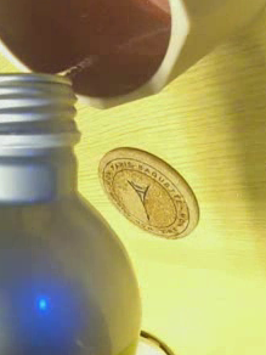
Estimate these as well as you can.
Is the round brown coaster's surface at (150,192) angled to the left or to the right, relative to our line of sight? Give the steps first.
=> Normal (right, down, forward): (-0.52, 0.56, -0.65)
Result: Left
